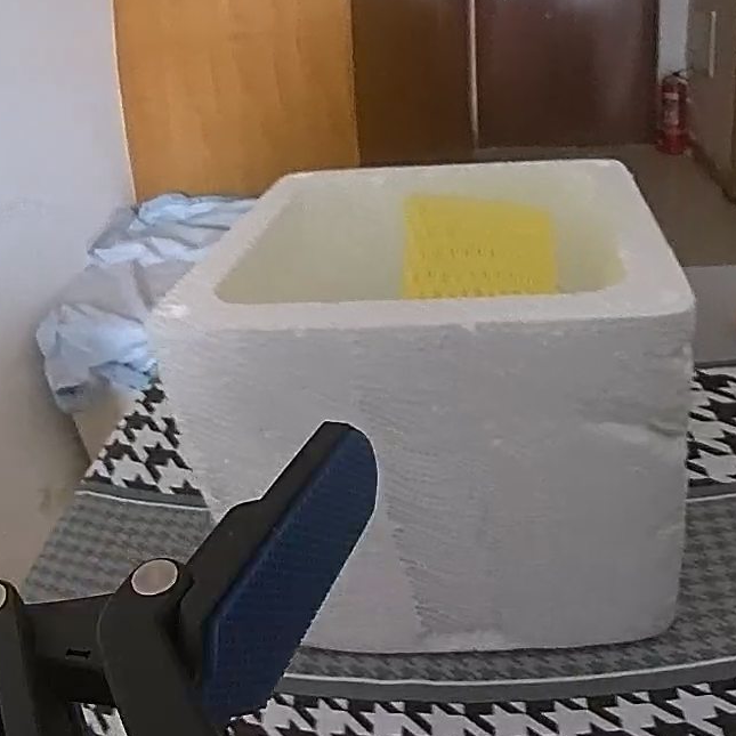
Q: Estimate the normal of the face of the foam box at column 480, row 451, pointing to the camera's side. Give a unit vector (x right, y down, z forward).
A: x=-0.17, y=0.53, z=-0.83
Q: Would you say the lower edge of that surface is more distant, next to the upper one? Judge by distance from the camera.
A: yes
